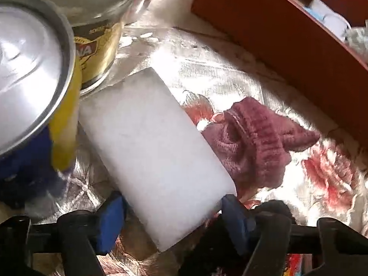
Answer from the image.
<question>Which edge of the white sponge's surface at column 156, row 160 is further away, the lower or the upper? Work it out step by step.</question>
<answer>Normal (right, down, forward): (0.22, -0.34, -0.91)
Result: upper</answer>
